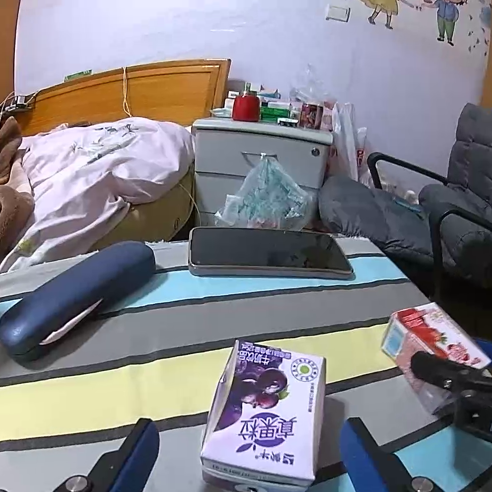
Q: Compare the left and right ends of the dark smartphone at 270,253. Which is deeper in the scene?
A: The right end
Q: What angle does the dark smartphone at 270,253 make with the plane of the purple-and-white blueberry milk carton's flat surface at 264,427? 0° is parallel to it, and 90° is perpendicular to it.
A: 2°
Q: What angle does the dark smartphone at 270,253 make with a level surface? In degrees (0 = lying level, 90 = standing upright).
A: 1°
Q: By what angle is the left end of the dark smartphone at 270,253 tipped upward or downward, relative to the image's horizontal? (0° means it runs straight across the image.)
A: 4° upward
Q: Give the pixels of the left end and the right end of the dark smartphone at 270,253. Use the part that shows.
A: 187,249 and 353,261
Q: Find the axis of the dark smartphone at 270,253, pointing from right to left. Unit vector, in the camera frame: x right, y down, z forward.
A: (-0.99, -0.06, -0.11)
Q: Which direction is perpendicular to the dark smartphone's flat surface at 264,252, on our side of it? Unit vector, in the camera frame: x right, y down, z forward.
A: (0.12, -0.83, -0.54)
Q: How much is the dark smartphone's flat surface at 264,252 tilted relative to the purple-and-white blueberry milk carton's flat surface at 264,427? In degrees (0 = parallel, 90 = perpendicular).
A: 8°
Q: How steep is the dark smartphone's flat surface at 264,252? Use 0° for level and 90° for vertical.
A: 5°
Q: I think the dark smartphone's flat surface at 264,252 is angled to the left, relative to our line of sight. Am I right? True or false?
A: False
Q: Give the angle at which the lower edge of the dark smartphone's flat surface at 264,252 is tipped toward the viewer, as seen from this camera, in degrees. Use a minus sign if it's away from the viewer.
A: 56
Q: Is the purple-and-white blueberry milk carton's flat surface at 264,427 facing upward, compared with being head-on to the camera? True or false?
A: True
